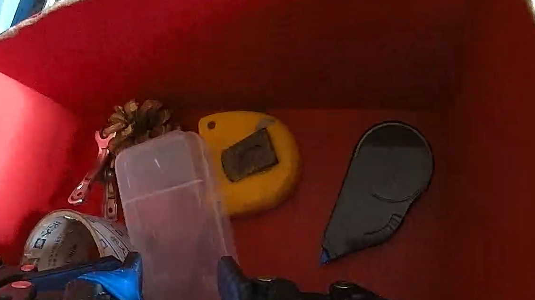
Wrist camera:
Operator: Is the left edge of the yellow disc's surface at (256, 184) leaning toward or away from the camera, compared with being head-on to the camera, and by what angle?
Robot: Away by 14 deg
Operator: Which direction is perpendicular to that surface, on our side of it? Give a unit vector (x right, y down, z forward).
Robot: x=-0.22, y=-0.18, z=-0.96
